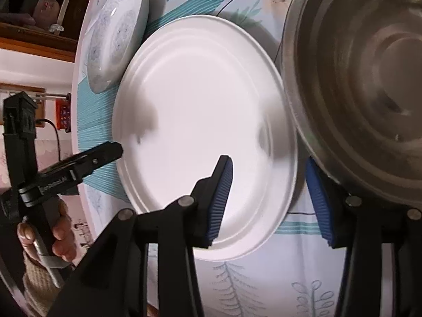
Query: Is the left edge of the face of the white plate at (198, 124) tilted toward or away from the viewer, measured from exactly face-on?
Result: Away
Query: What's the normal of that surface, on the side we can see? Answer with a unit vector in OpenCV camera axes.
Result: x=-0.59, y=0.17, z=-0.79
